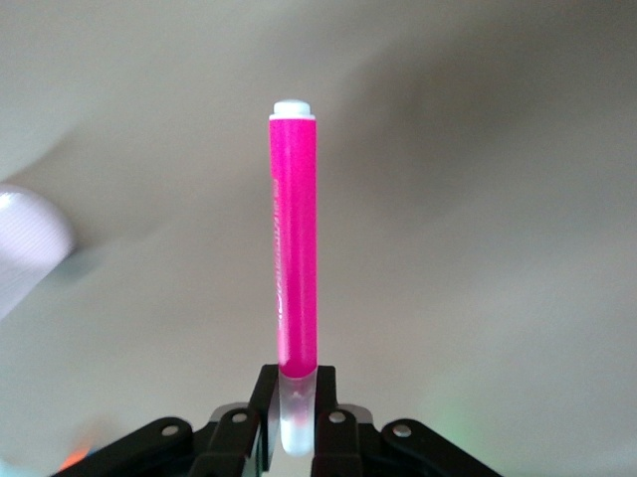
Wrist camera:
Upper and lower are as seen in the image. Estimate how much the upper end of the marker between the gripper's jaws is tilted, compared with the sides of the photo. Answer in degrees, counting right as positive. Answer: 0
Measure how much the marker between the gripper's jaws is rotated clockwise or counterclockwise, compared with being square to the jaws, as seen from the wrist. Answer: 2 degrees clockwise
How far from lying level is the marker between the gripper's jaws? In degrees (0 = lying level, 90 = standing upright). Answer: 19 degrees
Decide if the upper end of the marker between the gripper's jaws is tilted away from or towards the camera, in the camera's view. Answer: towards
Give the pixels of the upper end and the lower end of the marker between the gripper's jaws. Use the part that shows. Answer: (295, 100) and (297, 454)
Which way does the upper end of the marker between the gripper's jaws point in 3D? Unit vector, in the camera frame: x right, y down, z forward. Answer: (0.01, -0.95, -0.31)
